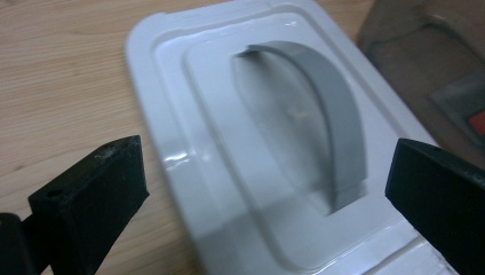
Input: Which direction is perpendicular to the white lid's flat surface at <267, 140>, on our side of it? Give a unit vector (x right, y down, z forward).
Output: [0.12, -0.43, -0.90]
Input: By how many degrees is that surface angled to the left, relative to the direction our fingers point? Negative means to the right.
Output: -9
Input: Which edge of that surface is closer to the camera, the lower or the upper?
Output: the lower edge
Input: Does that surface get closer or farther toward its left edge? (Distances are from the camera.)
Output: closer
